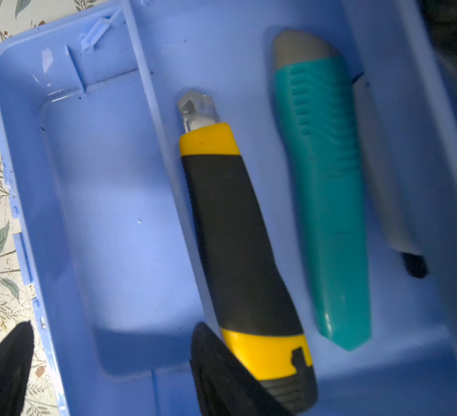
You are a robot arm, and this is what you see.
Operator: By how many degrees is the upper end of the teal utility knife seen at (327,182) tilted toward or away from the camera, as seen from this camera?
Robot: Toward the camera by 2°
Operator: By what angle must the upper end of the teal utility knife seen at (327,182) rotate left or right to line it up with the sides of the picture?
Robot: Turn it right by 8°
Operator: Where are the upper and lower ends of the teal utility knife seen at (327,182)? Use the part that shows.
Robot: (305,20) and (351,350)
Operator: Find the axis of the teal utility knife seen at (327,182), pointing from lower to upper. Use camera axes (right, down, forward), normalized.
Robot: [-0.13, -0.99, -0.08]
